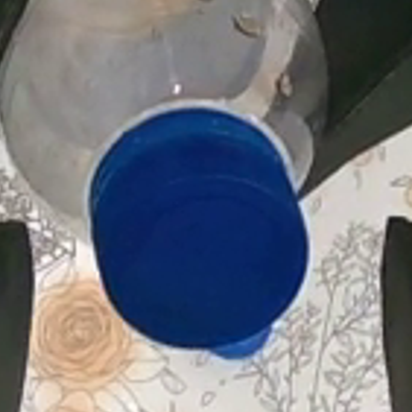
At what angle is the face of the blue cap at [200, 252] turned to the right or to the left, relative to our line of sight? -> Right by 7°.
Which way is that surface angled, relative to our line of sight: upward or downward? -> Down.
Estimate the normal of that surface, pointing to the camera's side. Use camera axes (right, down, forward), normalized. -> x=0.11, y=0.42, z=-0.90
